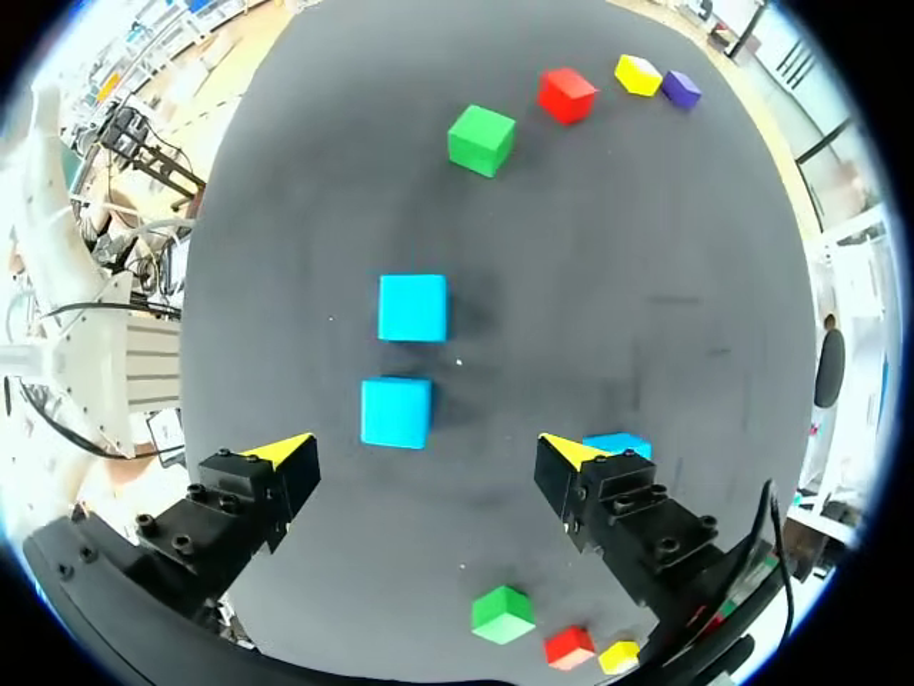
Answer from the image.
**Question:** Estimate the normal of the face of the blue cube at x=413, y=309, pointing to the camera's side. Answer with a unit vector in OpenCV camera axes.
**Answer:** (-0.02, -0.02, -1.00)

